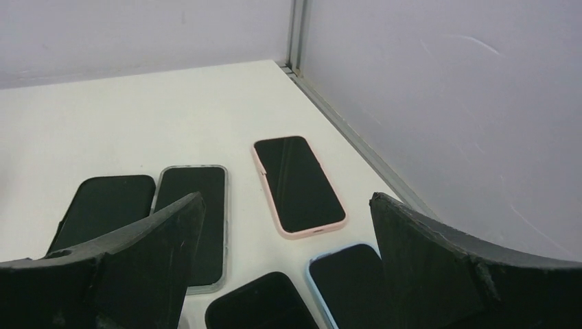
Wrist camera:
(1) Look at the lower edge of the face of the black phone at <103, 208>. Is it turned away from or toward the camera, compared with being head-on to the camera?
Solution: Toward the camera.
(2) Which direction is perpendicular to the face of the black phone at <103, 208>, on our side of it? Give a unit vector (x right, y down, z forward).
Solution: [0.05, -0.73, -0.68]
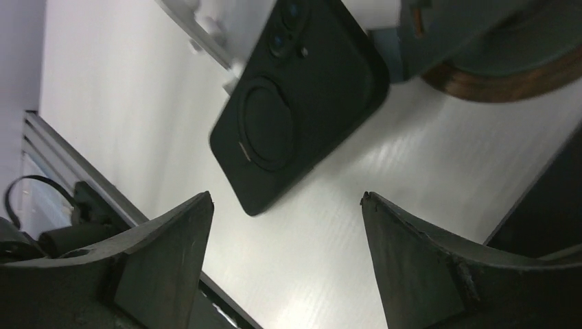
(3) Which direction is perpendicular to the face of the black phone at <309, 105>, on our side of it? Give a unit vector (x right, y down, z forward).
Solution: [-0.71, 0.26, -0.65]
